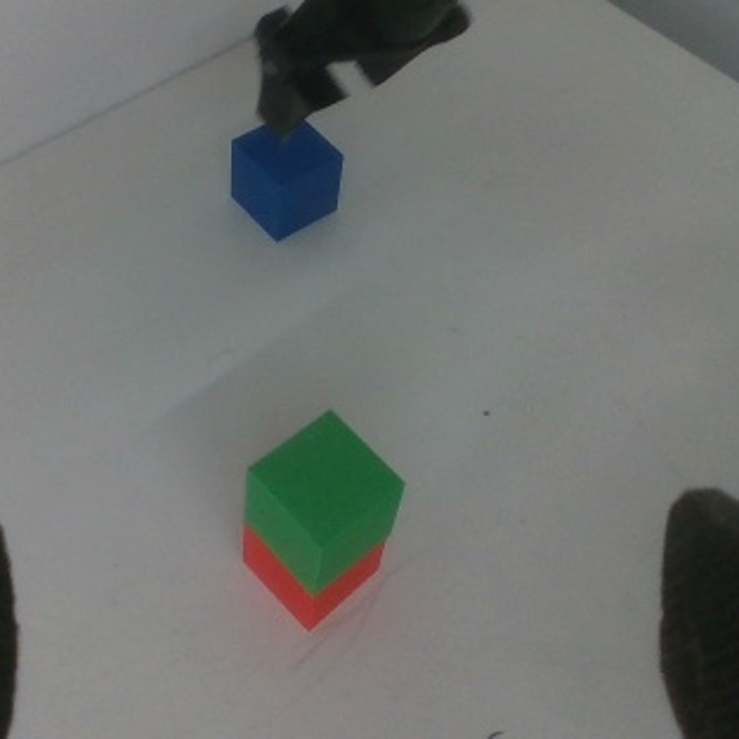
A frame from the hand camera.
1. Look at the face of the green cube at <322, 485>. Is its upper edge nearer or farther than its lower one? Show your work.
Normal (right, down, forward): x=0.07, y=-0.52, z=-0.85
Result: Farther.
